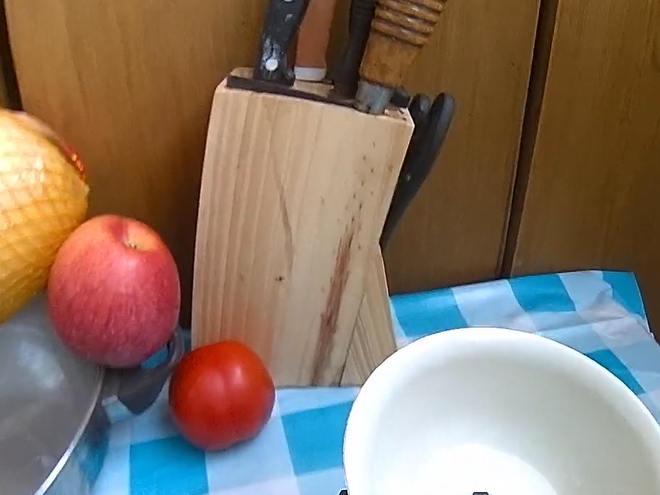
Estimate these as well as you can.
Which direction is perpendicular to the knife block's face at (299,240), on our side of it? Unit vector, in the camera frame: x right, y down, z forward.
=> (-0.01, 0.49, -0.87)
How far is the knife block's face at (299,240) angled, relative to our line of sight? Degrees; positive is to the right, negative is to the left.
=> -4
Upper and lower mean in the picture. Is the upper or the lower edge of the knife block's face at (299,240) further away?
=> the lower edge
